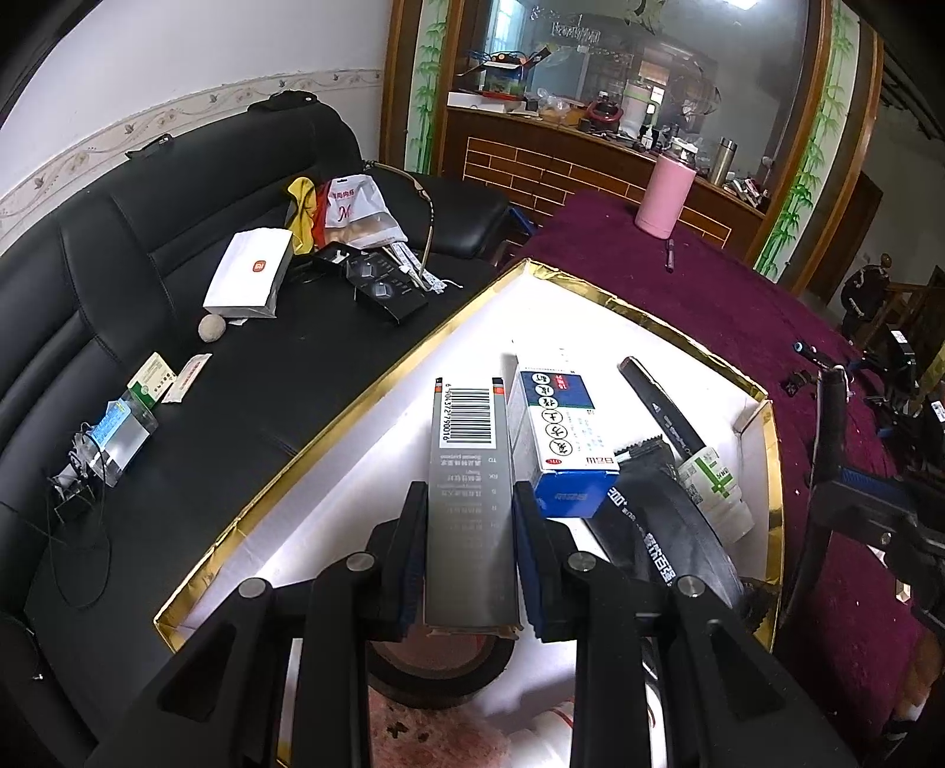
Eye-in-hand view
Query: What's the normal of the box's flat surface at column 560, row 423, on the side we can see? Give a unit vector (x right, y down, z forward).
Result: [0.11, -0.80, -0.59]
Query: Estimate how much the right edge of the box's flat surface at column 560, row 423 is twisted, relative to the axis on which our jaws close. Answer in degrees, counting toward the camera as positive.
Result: -5
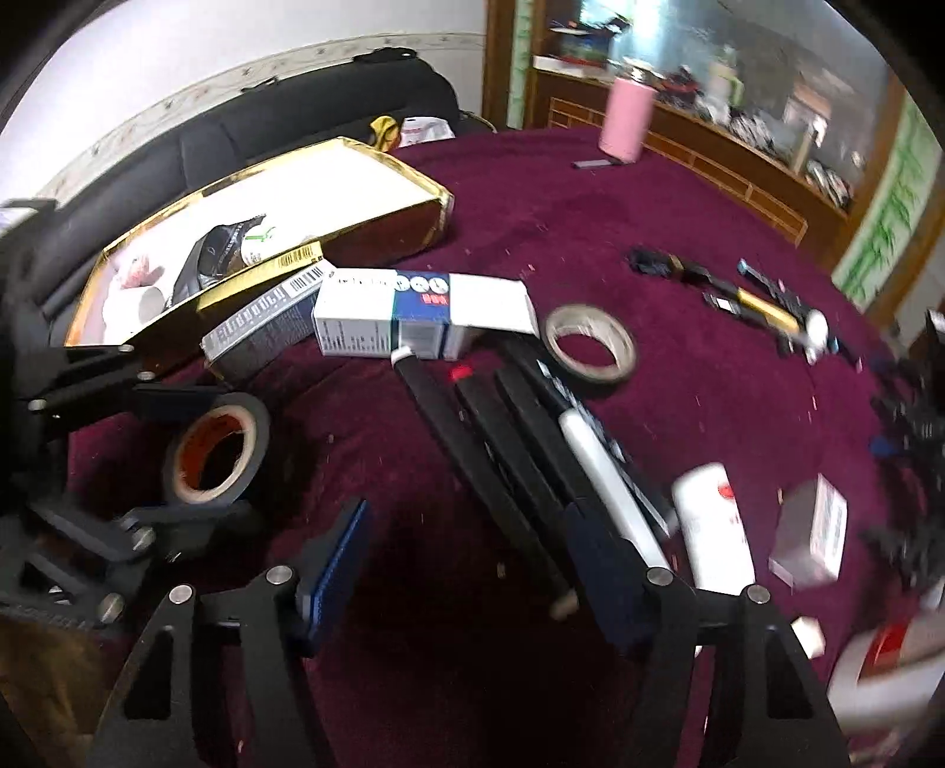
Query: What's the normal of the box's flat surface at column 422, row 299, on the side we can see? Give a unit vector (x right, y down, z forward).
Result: [0.19, -0.48, -0.85]
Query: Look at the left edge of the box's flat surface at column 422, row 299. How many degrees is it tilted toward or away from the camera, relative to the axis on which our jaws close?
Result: Toward by 10°.
